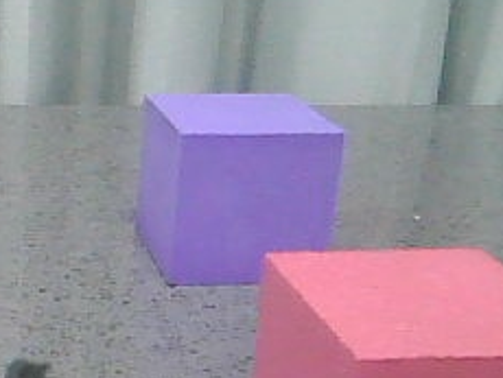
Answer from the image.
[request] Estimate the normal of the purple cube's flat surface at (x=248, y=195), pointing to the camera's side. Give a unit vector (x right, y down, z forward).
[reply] (0.28, 0.33, -0.90)
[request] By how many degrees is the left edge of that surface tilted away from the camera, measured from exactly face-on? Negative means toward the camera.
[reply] -17
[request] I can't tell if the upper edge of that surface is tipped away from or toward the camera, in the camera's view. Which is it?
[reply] toward
